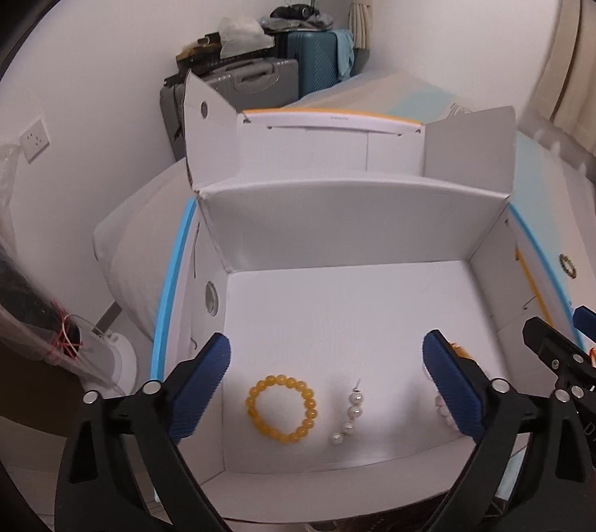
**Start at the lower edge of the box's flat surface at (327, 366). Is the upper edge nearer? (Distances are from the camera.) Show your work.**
Normal (right, down, forward): x=-0.03, y=-0.57, z=-0.82
Result: no

